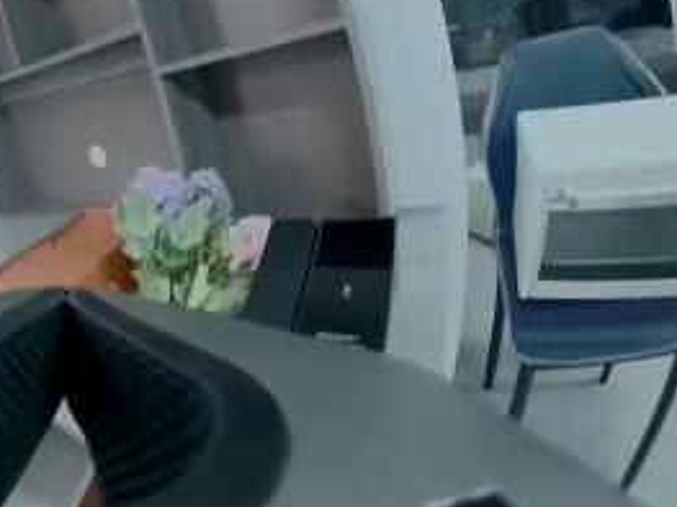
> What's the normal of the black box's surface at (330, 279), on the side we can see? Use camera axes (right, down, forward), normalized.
x=-0.16, y=-0.60, z=-0.79
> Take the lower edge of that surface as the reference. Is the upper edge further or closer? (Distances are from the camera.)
Further
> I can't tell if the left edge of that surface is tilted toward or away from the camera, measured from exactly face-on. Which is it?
Away
